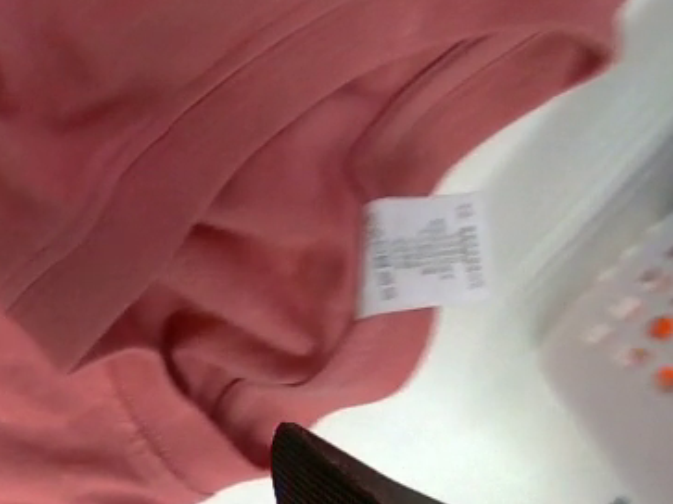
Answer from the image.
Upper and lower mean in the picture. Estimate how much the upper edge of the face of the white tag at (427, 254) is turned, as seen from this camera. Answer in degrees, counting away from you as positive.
3
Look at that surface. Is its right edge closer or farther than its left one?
Farther.
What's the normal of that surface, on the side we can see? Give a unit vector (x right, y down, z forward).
(0.42, -0.05, -0.91)
